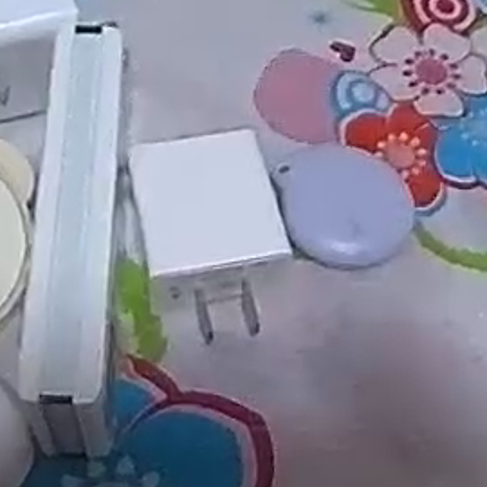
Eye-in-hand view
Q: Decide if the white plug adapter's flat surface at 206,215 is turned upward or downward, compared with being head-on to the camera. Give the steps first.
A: Normal (right, down, forward): x=0.03, y=-0.51, z=-0.86
Result: upward
